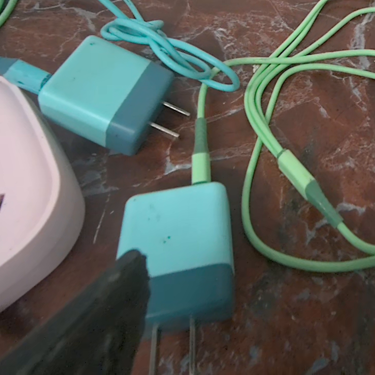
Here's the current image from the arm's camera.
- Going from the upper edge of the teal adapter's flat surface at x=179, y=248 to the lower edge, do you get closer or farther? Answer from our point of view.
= Closer
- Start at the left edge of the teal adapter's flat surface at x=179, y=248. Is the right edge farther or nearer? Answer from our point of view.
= Nearer
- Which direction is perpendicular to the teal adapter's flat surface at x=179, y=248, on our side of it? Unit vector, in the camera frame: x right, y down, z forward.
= (-0.19, -0.44, -0.88)
